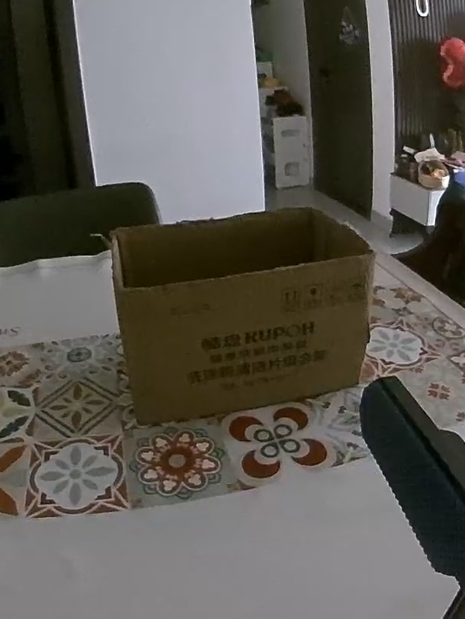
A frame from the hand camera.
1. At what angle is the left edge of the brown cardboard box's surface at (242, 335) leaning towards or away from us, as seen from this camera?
Towards us by 16°
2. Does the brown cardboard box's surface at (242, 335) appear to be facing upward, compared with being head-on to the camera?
No
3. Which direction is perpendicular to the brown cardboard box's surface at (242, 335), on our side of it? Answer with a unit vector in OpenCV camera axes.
[0.22, 0.49, -0.85]
